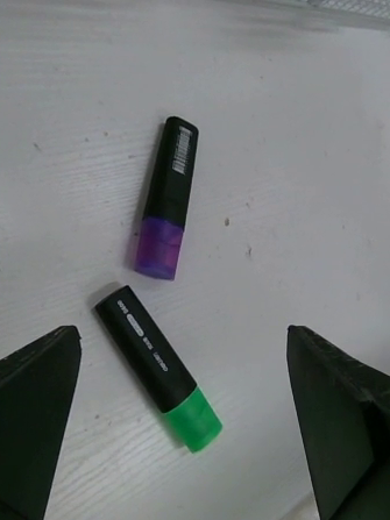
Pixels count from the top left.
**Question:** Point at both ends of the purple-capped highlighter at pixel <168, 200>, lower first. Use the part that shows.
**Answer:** <152, 276> and <185, 119>

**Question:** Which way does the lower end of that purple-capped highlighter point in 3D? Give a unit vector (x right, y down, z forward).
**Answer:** [-0.17, 0.93, -0.34]

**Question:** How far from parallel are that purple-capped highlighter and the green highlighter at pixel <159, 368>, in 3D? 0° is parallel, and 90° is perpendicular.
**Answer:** 49°

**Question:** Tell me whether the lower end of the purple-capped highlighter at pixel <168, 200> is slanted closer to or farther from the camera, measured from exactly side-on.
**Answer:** Closer to the camera

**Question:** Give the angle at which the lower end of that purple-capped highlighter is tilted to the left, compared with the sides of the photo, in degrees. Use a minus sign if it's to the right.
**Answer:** 12

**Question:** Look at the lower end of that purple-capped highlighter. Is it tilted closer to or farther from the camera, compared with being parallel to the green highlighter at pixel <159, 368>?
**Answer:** Closer to the camera

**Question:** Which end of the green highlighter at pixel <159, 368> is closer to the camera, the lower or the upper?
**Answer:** The upper end

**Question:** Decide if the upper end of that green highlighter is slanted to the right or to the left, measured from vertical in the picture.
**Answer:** To the left

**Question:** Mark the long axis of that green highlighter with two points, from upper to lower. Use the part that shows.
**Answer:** <109, 296> and <210, 442>

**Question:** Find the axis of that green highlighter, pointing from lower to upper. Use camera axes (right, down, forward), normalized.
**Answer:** [-0.54, -0.84, -0.10]

